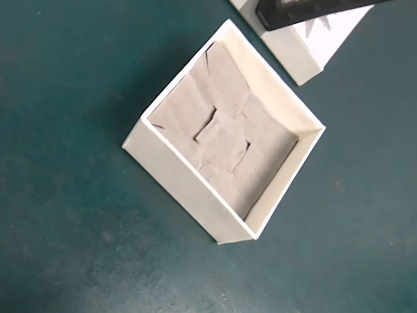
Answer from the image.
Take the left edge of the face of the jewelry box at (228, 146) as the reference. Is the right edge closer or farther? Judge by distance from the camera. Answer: farther
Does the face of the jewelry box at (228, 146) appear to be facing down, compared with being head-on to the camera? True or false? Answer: false
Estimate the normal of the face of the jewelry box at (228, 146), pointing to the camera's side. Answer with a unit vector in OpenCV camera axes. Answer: x=0.49, y=-0.29, z=-0.82
